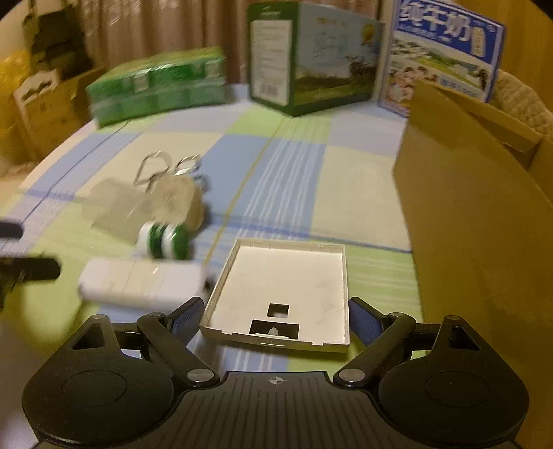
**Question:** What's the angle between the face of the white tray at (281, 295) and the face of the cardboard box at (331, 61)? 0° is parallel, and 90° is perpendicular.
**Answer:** 87°.

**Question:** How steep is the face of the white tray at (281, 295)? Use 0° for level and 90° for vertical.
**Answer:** 4°.

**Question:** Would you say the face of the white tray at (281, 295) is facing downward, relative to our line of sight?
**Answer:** No.

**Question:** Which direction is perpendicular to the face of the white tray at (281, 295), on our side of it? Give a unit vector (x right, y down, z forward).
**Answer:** [-0.02, -0.74, -0.68]

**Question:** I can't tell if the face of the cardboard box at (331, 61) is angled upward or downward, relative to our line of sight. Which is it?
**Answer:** Downward.

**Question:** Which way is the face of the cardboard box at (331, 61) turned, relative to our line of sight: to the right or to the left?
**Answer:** To the right.

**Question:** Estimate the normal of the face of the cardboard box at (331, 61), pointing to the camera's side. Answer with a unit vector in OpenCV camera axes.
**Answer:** [0.66, 0.54, -0.52]

